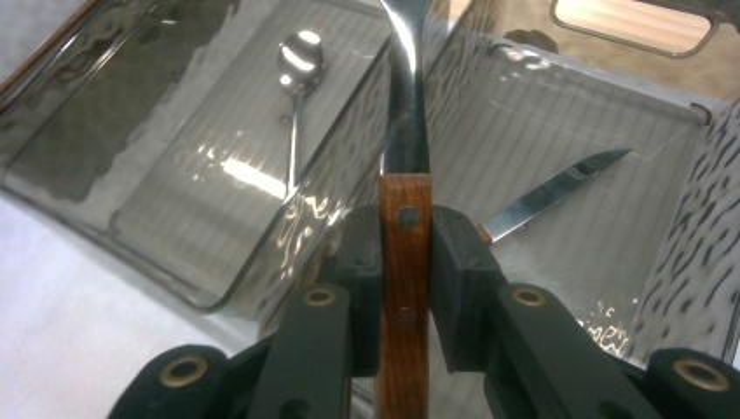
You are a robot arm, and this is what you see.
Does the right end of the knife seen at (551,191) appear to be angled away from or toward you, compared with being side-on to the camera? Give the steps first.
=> Ends: right (627,144); left (486,232)
Axis, left to right (right, down, forward): x=0.86, y=-0.51, z=0.10
Result: Away
